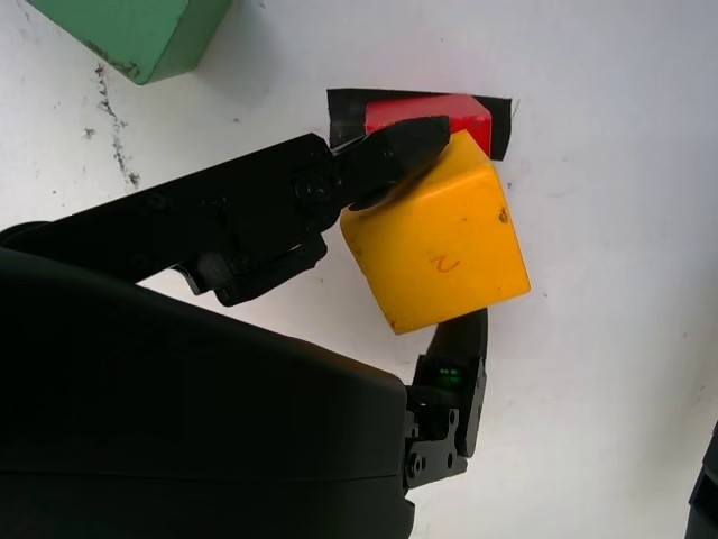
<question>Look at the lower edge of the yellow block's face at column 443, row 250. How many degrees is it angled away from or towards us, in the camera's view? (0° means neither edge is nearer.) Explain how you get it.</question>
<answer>Normal (right, down, forward): x=-0.06, y=0.53, z=-0.85
Result: away by 30 degrees</answer>
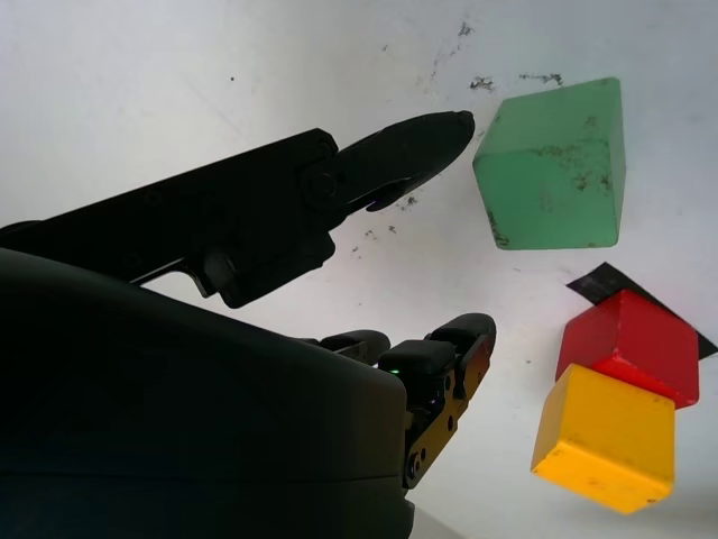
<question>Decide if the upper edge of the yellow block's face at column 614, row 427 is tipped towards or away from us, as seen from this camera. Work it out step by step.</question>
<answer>Normal (right, down, forward): x=-0.01, y=-0.65, z=-0.76
Result: away</answer>
